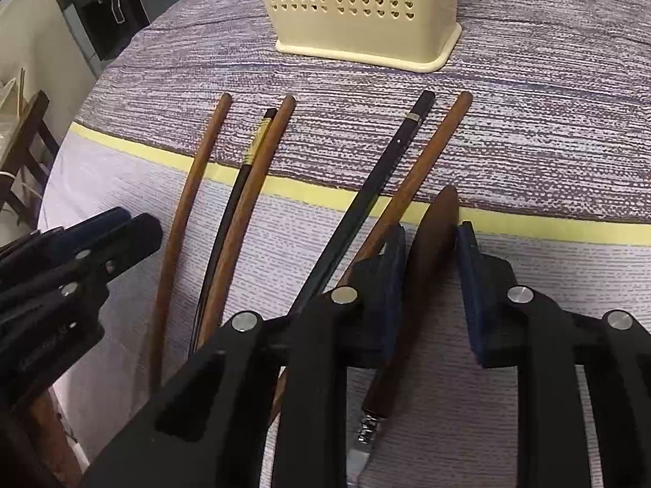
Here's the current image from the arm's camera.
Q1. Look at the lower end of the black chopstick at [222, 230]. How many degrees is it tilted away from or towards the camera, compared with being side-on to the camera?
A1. towards by 17 degrees

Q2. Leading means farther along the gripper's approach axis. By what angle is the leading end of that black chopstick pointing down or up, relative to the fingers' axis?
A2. up by 38 degrees

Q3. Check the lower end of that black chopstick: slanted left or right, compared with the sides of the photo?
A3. left

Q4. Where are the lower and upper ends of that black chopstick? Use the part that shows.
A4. [191, 357] and [272, 106]

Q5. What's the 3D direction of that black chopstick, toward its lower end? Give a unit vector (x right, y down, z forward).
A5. (-0.21, 0.93, -0.30)

